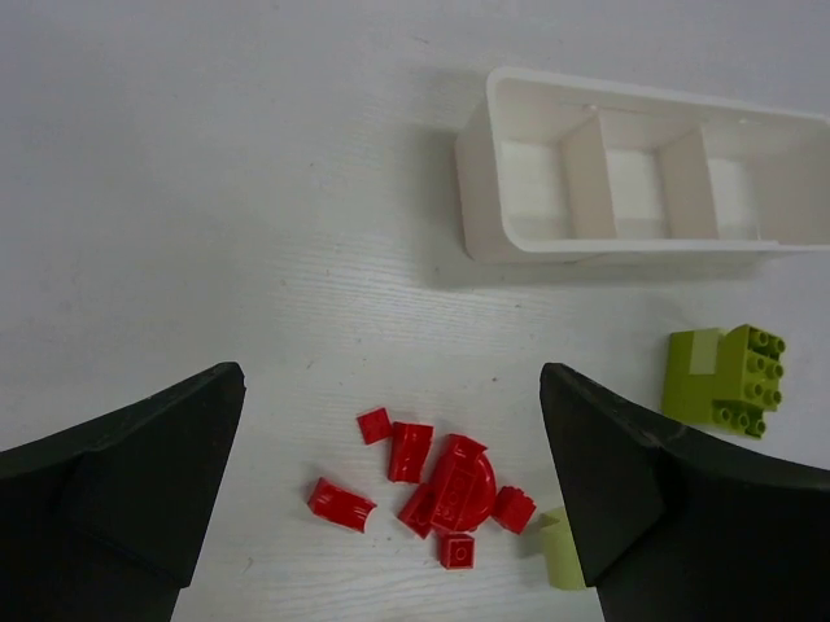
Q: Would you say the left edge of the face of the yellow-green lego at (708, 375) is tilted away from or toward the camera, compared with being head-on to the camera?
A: away
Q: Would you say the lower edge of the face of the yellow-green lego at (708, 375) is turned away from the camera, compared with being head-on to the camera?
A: no
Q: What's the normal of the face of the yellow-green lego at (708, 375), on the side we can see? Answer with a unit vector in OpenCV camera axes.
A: x=-0.91, y=-0.30, z=-0.29
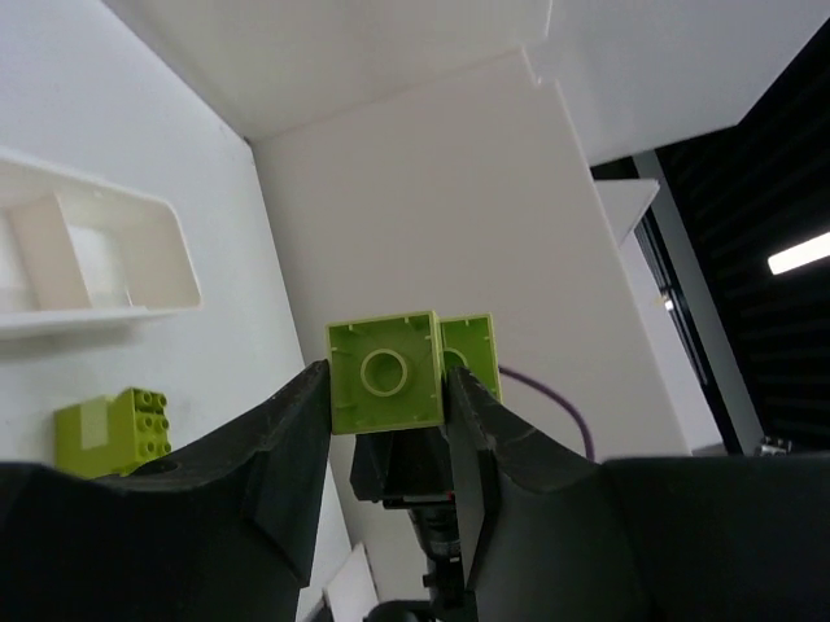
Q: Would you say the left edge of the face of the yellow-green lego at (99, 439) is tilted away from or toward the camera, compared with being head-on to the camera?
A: away
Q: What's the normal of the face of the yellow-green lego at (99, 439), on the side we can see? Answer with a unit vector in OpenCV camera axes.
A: x=-0.19, y=-0.29, z=-0.94
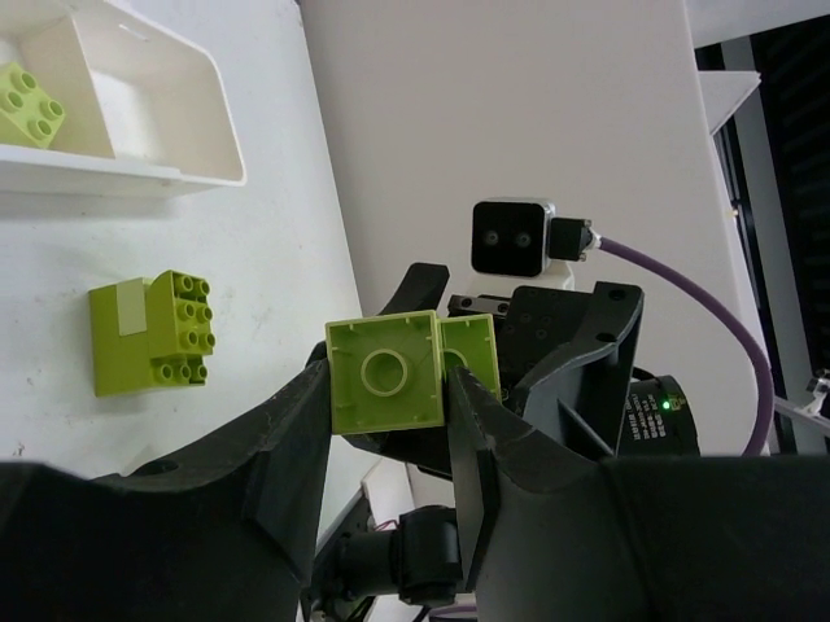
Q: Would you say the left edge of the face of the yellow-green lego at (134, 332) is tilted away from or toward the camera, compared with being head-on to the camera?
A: away
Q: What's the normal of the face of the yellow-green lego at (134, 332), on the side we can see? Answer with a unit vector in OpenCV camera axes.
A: x=-0.25, y=-0.11, z=-0.96
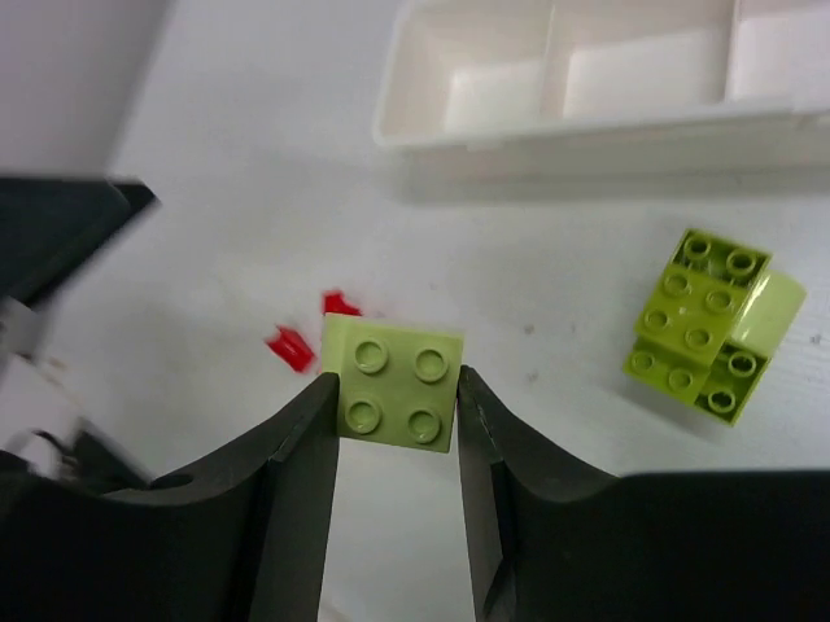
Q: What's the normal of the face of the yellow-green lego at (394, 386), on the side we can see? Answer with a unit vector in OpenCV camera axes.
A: x=-0.09, y=0.08, z=-0.99
